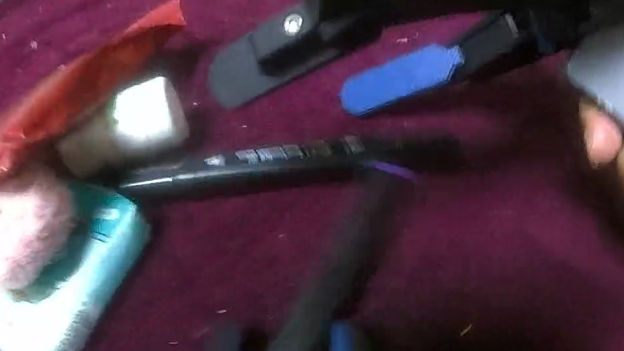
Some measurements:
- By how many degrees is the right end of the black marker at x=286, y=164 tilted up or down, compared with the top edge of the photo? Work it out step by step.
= Ends: right x=460, y=145; left x=114, y=191
Result: up by 8 degrees
